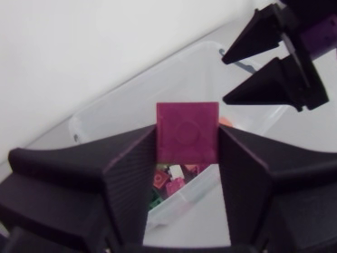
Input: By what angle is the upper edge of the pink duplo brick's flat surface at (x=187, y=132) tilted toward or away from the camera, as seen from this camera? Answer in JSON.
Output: {"direction": "toward", "degrees": 6}
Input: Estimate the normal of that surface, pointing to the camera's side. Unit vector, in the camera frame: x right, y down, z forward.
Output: x=-0.10, y=0.07, z=-0.99
